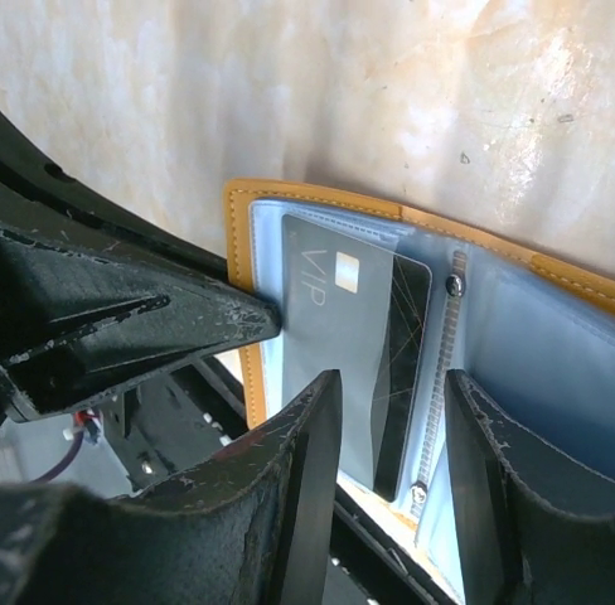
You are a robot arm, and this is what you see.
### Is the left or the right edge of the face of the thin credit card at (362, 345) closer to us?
right

